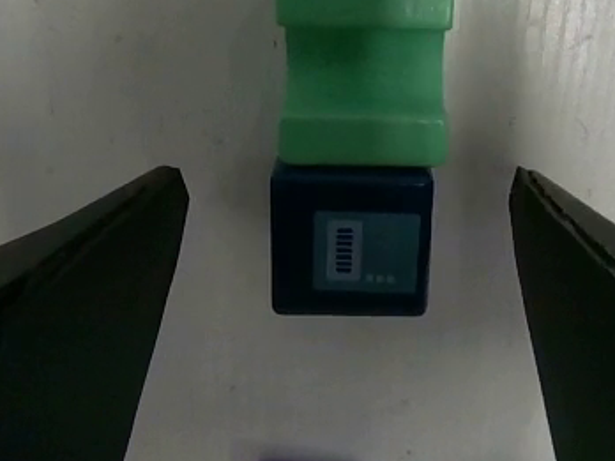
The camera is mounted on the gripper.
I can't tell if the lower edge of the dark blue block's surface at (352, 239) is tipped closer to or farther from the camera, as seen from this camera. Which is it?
Farther from the camera.
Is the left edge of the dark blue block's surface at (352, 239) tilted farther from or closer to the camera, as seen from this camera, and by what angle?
1 degree farther from the camera.
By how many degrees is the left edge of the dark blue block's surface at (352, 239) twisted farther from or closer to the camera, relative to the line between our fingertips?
1 degree closer to the camera.
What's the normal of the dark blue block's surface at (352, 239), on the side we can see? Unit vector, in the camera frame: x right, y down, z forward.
[-0.08, 0.41, -0.91]
